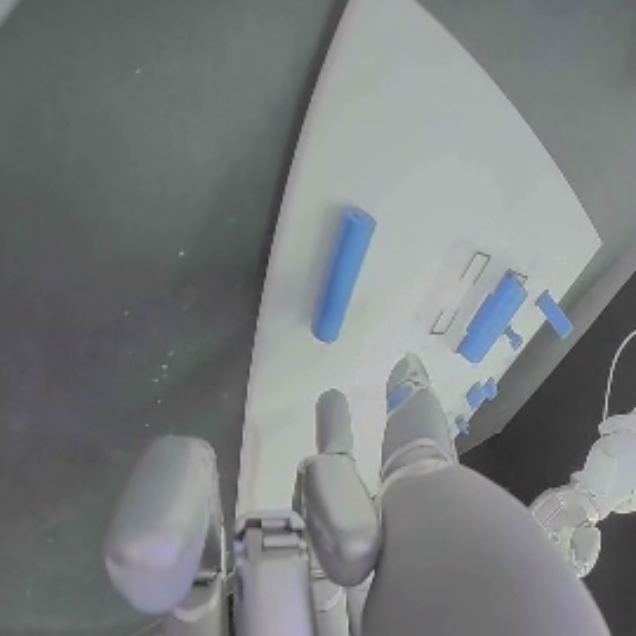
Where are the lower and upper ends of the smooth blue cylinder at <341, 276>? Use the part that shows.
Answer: <322, 341> and <362, 211>
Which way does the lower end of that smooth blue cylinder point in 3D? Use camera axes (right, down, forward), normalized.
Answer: (-0.25, 0.78, 0.57)
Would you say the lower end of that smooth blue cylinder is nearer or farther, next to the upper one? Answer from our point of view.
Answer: farther
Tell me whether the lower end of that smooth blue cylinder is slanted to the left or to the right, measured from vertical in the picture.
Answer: left
